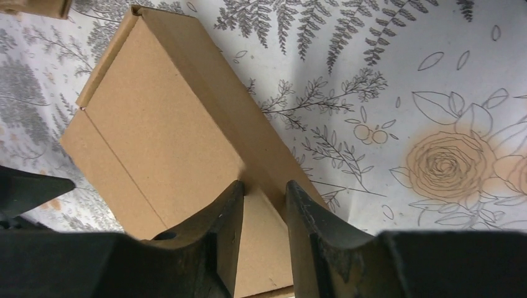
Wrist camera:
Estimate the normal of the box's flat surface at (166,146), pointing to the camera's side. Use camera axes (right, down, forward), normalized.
x=-0.44, y=0.30, z=-0.85
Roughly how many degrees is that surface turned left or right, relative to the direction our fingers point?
28 degrees left
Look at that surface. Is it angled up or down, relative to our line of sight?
down
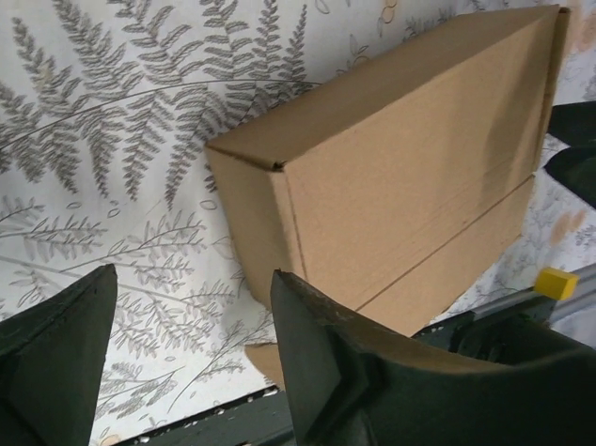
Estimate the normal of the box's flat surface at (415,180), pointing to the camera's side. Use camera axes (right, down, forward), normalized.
x=0.66, y=0.31, z=-0.68
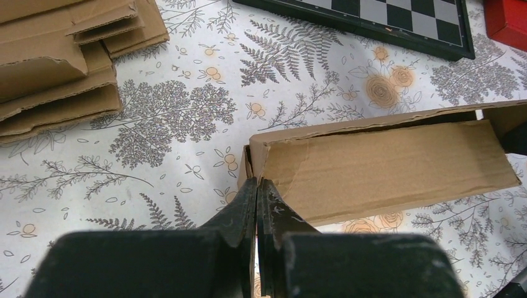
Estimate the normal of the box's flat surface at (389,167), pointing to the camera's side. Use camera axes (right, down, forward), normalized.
x=0.13, y=-0.23, z=-0.96
